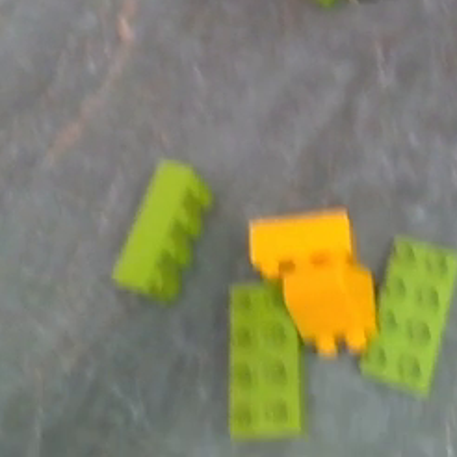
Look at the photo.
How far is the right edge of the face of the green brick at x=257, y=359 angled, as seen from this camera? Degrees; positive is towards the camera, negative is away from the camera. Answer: 14
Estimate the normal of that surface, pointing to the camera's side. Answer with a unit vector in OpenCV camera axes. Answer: (-0.27, -0.29, -0.92)
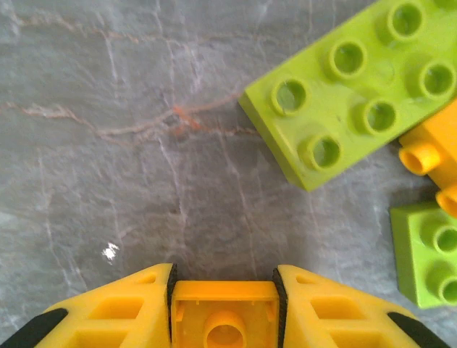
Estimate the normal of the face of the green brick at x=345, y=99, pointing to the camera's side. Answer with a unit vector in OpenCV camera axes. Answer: (0.04, 0.11, -0.99)
